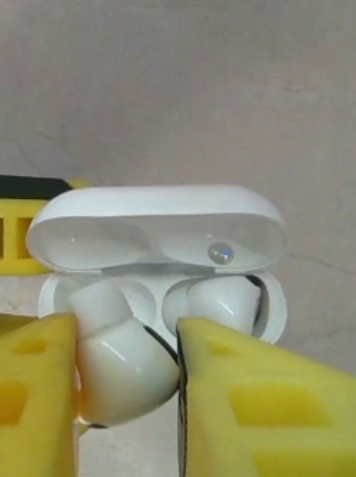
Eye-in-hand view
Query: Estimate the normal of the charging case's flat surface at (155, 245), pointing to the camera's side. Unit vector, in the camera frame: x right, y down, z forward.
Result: (-0.01, 0.74, -0.67)
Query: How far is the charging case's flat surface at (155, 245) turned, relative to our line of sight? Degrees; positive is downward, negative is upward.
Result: 48
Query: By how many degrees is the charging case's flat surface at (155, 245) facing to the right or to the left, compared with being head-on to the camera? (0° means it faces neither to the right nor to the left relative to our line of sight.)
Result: left by 3°
